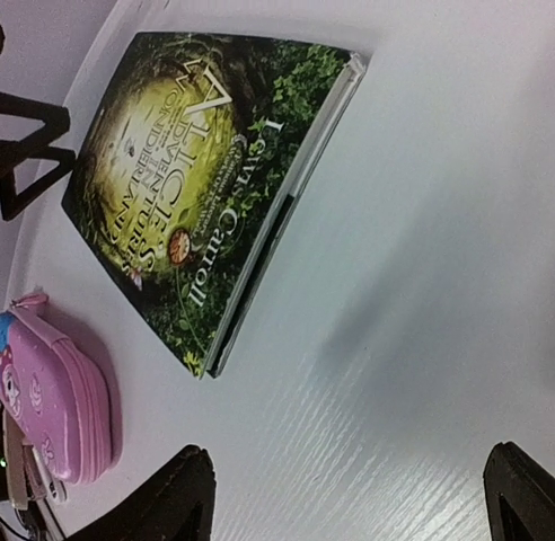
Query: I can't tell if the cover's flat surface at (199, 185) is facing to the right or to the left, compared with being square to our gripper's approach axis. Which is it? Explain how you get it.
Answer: Normal (right, down, forward): (-0.62, -0.09, -0.78)
Fingers: (0.17, -0.44, 0.88)
Result: left
